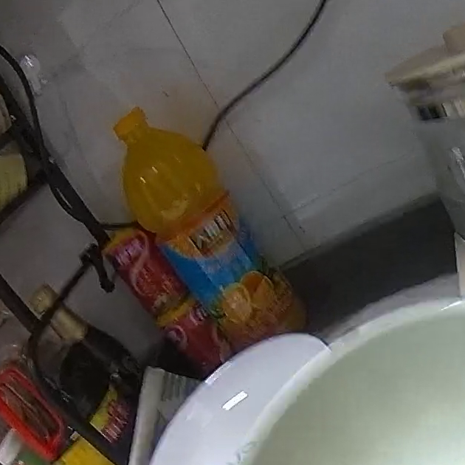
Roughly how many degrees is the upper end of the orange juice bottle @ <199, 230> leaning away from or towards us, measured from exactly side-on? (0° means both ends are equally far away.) towards us by 6°
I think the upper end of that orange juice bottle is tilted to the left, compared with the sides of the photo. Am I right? yep
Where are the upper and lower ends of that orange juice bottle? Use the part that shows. <126, 113> and <280, 345>
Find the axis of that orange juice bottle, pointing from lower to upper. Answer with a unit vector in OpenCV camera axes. [-0.57, -0.81, -0.14]
